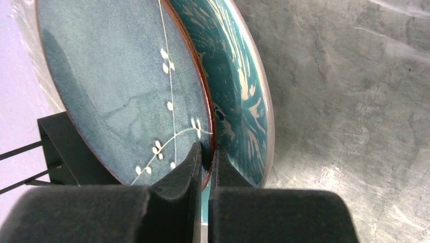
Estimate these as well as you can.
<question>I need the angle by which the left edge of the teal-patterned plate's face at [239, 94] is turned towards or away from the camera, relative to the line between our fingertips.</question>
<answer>away from the camera by 42°</answer>
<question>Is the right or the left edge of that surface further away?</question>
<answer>the left edge</answer>
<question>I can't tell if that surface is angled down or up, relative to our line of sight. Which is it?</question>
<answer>down</answer>
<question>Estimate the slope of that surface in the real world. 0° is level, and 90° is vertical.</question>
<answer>3°</answer>
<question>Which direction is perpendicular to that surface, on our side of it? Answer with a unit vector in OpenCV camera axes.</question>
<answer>[-0.68, 0.30, -0.66]</answer>
